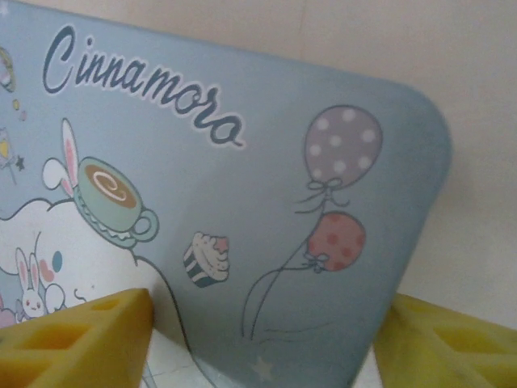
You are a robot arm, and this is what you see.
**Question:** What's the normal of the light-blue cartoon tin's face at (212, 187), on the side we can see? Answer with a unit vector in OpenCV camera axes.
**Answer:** (-0.44, 0.08, -0.89)

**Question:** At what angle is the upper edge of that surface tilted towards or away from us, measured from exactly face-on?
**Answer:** Towards us by 4 degrees.

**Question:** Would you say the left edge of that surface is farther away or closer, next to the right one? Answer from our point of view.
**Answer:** Farther away.

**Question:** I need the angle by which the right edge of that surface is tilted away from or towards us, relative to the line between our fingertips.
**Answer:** Towards us by 26 degrees.

